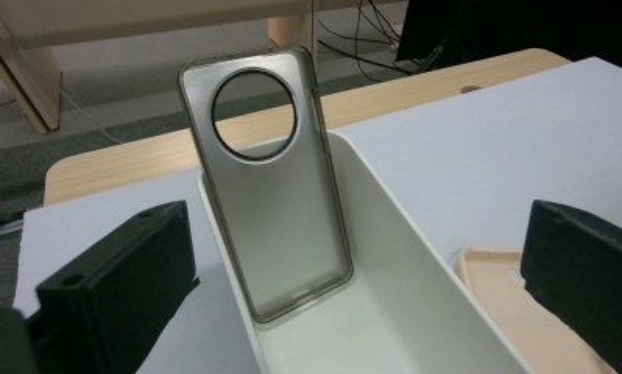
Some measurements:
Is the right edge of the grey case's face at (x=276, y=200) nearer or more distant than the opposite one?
More distant
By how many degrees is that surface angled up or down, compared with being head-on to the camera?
Down by 13°
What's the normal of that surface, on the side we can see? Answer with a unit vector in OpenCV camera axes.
(0.42, 0.18, -0.89)
